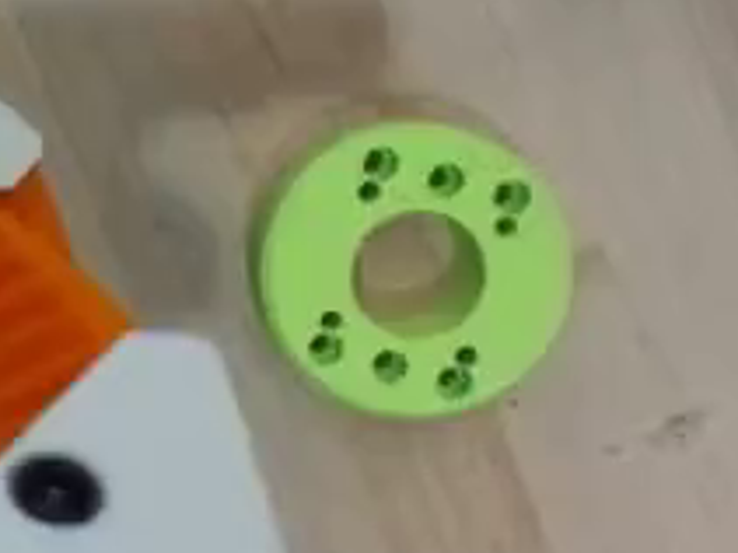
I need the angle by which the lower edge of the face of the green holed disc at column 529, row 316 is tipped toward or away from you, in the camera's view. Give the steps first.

Normal (right, down, forward): (0.26, 0.22, -0.94)
Result: 15 degrees away

